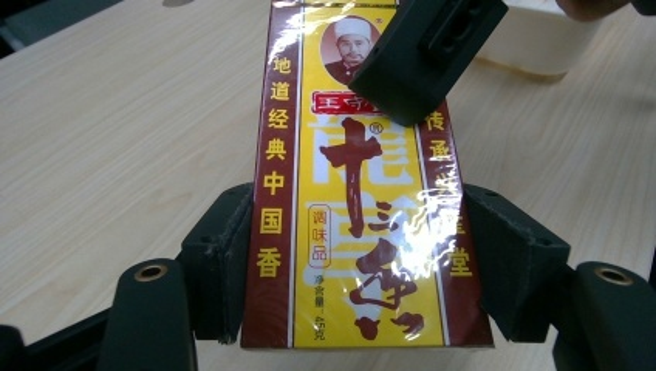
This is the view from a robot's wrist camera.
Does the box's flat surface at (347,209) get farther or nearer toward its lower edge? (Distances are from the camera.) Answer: Nearer.
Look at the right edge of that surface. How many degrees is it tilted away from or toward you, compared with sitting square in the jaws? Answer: 2° away from me.
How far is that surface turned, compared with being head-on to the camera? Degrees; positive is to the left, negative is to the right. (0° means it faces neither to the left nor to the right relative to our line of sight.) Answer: -5
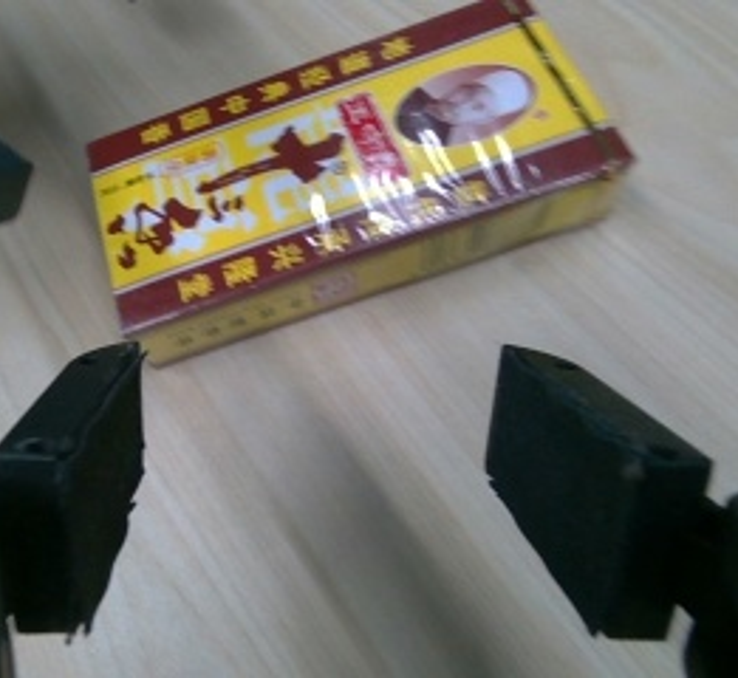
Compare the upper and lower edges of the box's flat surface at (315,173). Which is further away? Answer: The upper edge.
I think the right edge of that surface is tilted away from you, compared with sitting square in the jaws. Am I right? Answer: No.
